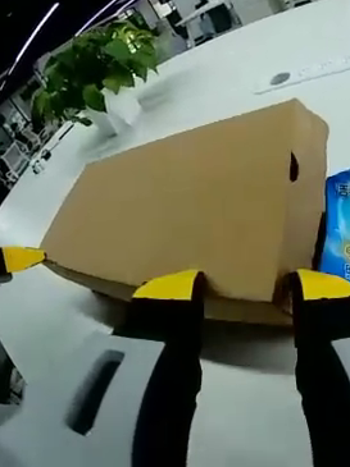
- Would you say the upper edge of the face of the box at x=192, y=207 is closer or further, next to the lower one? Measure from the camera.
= Further
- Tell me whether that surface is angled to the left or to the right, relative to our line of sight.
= Left
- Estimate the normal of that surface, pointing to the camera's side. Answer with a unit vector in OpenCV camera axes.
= [-0.62, -0.44, -0.65]
